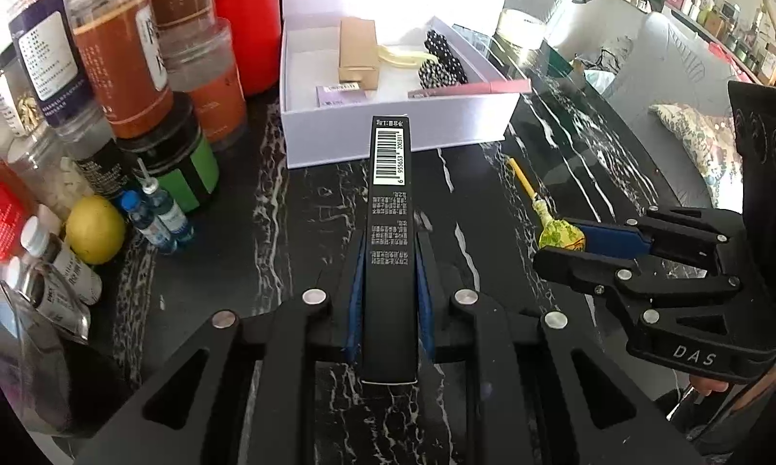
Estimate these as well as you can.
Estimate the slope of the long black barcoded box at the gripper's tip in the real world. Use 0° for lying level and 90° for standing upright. 6°
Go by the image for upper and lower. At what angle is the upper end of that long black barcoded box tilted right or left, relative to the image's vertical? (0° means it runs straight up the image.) 0°
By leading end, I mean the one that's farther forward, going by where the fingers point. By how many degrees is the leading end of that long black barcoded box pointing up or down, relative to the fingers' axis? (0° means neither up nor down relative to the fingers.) up by 38°
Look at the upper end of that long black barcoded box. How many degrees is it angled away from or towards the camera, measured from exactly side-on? away by 25°
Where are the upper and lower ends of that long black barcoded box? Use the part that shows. (390, 116) and (388, 384)
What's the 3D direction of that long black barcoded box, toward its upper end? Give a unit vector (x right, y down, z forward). x=0.01, y=-0.92, z=0.40
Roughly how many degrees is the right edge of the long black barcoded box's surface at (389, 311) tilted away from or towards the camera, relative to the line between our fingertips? towards by 2°
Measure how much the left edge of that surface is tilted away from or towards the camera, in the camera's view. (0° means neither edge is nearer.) 0°
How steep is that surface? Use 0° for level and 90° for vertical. 10°
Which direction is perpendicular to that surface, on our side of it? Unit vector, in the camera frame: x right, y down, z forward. x=-0.01, y=-0.36, z=-0.93
